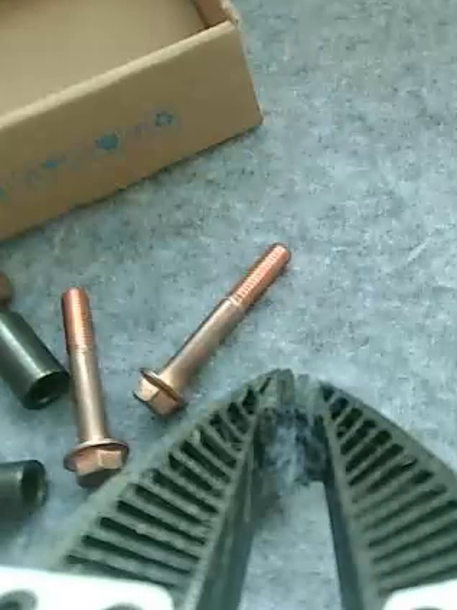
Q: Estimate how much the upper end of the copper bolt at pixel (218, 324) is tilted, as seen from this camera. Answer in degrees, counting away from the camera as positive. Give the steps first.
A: Ends: upper (284, 246); lower (148, 407)
Axis, lower to upper (right, down, forward): (0.62, -0.74, 0.24)
Result: 13
